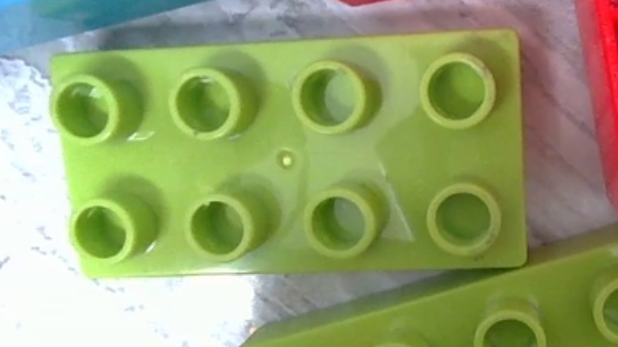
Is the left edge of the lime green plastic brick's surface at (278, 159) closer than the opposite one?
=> no
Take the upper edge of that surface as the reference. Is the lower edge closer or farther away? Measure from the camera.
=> farther away
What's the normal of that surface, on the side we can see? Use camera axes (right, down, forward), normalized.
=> (-0.32, 0.16, -0.93)
